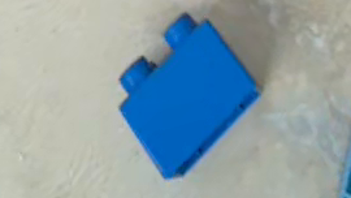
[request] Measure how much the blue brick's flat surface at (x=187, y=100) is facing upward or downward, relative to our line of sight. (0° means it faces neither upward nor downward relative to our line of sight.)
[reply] up by 3°
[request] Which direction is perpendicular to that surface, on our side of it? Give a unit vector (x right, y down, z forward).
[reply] [-0.13, -0.05, -0.99]
